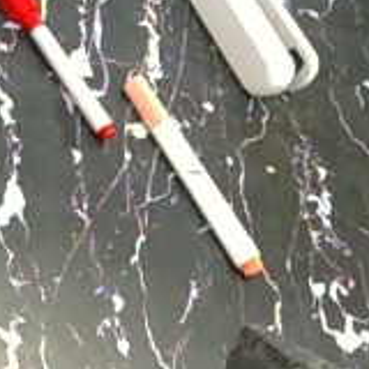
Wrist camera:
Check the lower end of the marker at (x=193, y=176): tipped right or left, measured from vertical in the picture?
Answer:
right
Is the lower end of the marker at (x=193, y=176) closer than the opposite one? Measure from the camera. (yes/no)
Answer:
yes
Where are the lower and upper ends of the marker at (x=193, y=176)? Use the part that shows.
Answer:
(x=259, y=275) and (x=129, y=78)
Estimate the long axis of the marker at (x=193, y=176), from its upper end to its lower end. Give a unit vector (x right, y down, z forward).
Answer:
(0.52, 0.82, -0.25)
